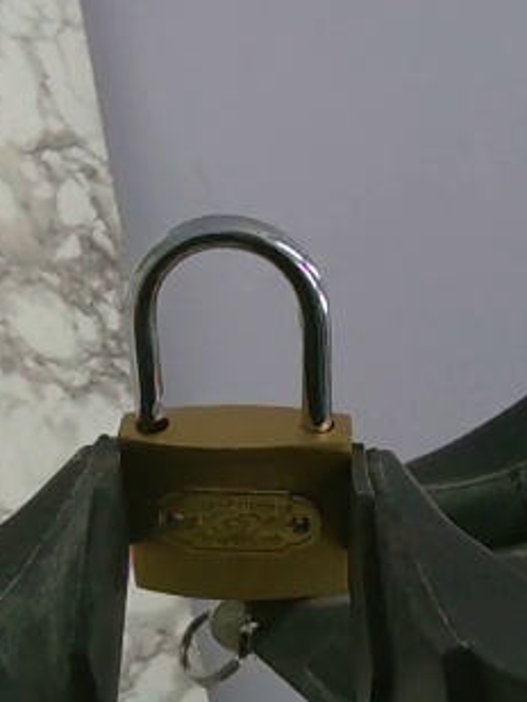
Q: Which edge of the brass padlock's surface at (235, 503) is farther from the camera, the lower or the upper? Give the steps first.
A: Normal (right, down, forward): (-0.03, 0.25, -0.97)
Result: Lower.
